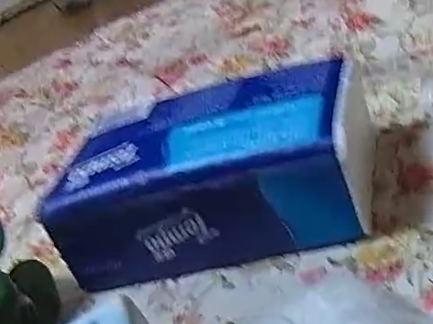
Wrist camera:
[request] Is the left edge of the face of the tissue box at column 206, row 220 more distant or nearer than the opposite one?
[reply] More distant.
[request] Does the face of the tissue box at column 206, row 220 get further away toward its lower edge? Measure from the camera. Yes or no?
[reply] Yes.
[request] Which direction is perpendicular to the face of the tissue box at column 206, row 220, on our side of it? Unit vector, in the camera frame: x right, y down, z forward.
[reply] (-0.22, 0.51, -0.83)
